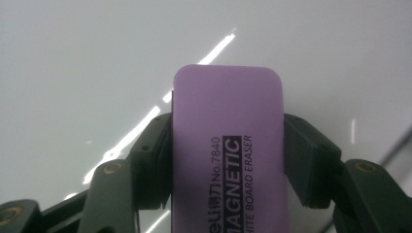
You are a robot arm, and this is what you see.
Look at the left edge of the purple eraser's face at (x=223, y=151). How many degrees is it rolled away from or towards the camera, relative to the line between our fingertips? Towards by 5°
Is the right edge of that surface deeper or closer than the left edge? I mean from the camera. Deeper
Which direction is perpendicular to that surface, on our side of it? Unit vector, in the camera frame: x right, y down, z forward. [0.08, -0.16, -0.98]
